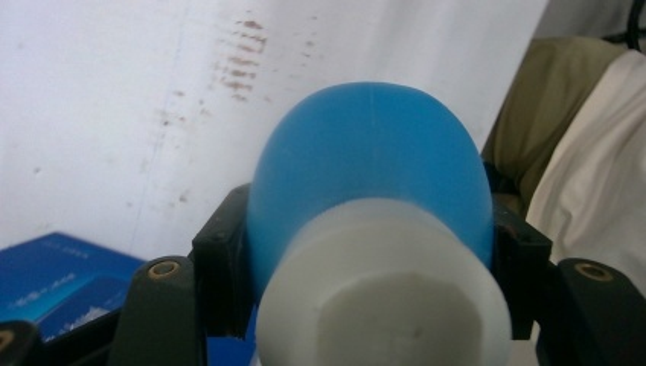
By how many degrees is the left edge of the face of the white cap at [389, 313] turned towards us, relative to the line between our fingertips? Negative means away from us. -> 0
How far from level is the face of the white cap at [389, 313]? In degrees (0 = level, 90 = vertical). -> 5°
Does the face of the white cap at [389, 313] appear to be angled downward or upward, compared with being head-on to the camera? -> downward
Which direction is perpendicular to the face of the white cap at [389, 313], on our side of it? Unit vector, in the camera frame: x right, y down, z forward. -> x=0.00, y=0.11, z=-0.99
